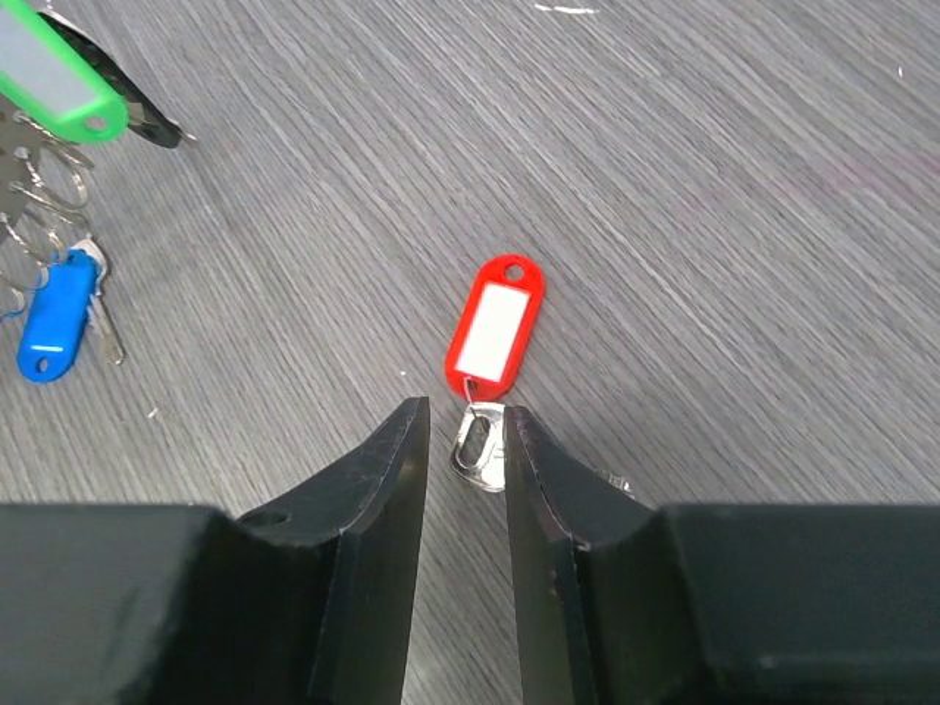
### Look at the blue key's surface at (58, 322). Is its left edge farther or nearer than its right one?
farther

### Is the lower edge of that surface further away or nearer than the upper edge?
nearer

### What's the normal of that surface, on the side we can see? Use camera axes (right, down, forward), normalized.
[-0.12, -0.23, -0.97]

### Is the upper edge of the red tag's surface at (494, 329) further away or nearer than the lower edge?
further away

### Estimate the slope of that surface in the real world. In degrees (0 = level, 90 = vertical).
2°

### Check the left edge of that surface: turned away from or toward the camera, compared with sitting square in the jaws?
away

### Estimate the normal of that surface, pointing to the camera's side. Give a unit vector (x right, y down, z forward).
[-0.16, -0.32, -0.94]

